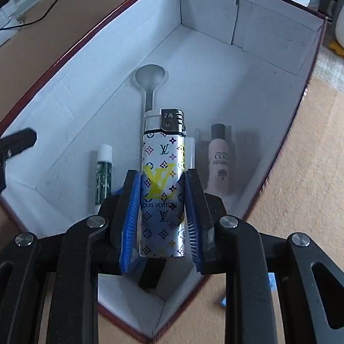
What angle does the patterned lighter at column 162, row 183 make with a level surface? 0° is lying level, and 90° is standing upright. 7 deg
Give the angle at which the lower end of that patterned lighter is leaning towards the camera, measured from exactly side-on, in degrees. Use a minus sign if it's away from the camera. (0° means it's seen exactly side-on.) 7
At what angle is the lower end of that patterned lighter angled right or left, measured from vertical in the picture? right by 1 deg
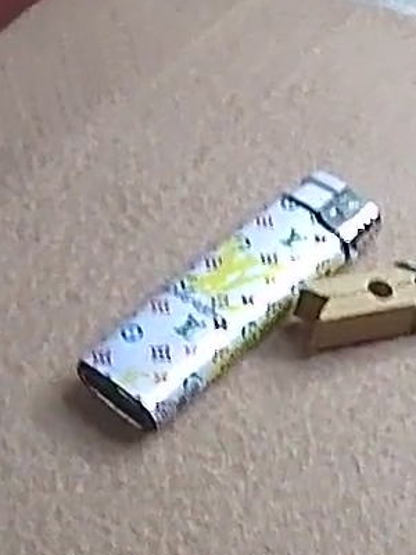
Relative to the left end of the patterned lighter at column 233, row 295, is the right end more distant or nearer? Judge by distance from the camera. more distant
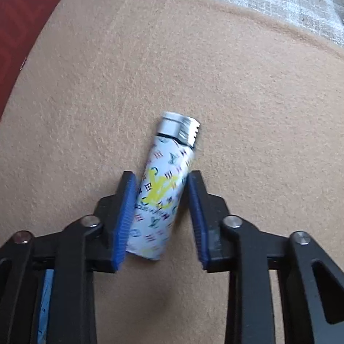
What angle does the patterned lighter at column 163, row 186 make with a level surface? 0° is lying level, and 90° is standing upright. 2 deg
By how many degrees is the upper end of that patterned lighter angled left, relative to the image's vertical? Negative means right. -16
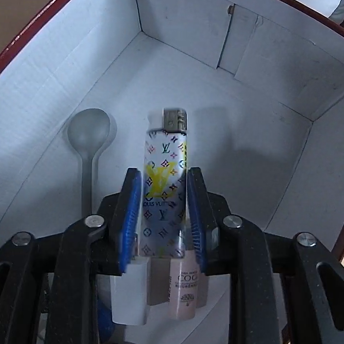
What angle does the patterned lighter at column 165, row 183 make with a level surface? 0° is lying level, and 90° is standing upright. 1 deg
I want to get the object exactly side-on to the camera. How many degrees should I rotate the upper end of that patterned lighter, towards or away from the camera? turn it towards the camera by 5 deg
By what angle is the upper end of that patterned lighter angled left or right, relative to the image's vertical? right by 5 deg
